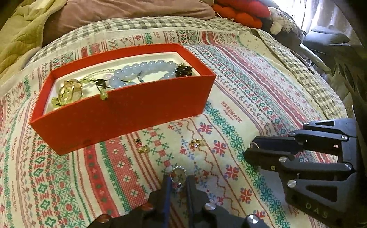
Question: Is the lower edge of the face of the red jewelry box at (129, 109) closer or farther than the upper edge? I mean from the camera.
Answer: Farther.

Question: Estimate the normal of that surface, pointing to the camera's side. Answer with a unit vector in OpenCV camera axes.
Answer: (0.43, 0.69, -0.58)

